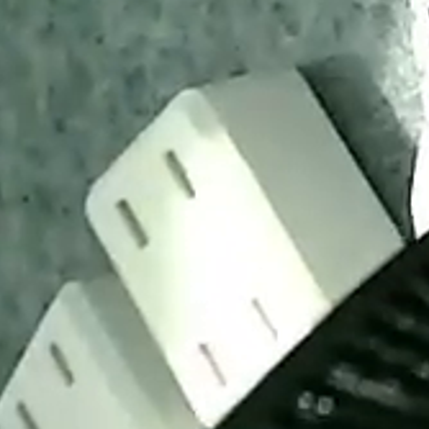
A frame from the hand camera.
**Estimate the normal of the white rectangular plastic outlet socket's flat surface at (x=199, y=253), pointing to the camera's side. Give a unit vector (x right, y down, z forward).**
x=-0.76, y=0.25, z=-0.60

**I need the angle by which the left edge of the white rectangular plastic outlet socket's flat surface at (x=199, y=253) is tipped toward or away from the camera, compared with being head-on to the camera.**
52 deg away

